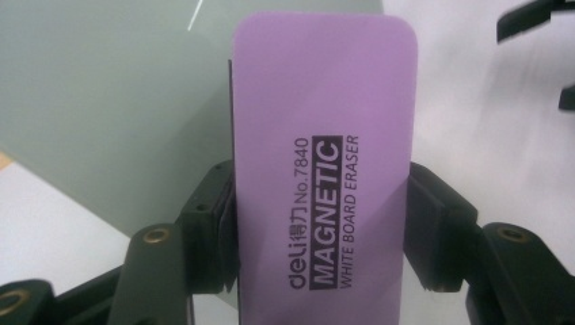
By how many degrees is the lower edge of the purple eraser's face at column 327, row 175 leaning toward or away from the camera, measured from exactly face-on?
11° away from the camera
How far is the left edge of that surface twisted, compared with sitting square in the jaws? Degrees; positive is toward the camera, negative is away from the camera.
4
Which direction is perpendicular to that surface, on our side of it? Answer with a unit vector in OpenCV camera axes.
x=0.07, y=0.14, z=-0.99
